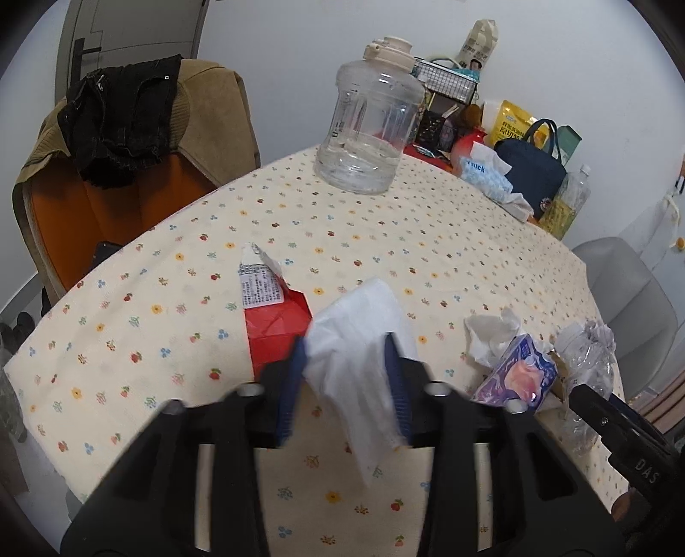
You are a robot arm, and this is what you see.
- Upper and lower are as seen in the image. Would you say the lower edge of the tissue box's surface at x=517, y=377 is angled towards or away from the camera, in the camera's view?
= Towards.
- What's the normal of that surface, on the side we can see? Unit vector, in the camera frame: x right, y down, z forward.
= x=0.03, y=-0.45, z=-0.89
